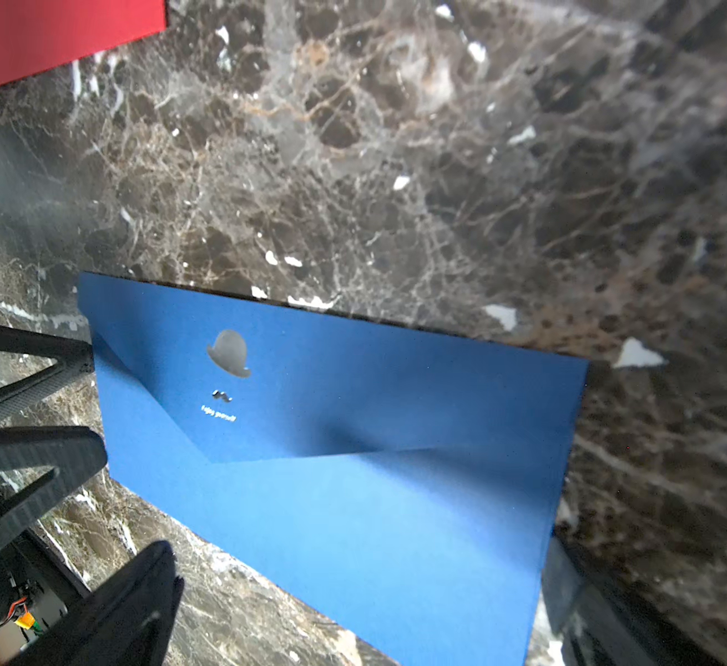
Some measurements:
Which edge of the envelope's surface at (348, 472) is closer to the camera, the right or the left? Right
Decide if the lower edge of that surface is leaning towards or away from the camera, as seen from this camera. Away
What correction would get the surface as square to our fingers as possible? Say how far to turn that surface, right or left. Turn it right by 30 degrees
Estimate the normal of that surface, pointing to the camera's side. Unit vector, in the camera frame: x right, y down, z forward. (-0.49, 0.20, -0.85)
